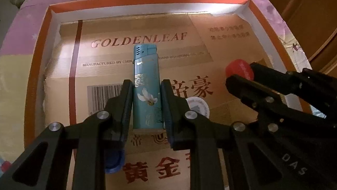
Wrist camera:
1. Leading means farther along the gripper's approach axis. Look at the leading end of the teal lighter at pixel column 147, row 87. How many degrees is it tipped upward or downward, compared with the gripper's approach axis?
upward by 31°
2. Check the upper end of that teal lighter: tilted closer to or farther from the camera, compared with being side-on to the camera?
farther from the camera
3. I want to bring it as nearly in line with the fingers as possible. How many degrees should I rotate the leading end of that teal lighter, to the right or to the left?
0°
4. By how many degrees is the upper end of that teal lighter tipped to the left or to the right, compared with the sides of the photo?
to the left by 1°
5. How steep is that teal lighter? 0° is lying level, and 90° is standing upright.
4°
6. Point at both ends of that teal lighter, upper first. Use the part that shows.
column 146, row 43 and column 147, row 131
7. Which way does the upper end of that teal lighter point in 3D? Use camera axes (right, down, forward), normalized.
(-0.08, -0.91, 0.41)
